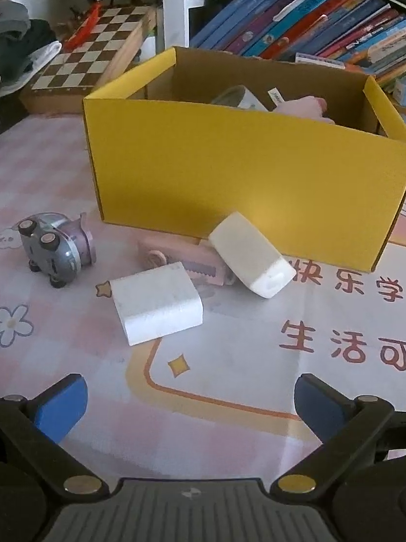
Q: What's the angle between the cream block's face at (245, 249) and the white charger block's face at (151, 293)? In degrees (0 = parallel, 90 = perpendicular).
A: 34°
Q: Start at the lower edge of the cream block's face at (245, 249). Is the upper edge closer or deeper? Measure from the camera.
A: deeper
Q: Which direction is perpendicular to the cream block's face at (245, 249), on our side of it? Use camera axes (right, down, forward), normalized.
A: (-0.43, -0.34, -0.84)
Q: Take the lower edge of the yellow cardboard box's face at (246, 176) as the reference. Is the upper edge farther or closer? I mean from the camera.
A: closer
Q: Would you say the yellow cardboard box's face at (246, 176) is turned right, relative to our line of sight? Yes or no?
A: no
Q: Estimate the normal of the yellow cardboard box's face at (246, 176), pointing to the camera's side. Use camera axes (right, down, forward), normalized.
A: (-0.24, 0.70, -0.68)
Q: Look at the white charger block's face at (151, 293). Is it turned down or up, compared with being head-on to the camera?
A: up
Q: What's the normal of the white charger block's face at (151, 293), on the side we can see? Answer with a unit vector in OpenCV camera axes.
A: (0.02, -0.69, -0.72)
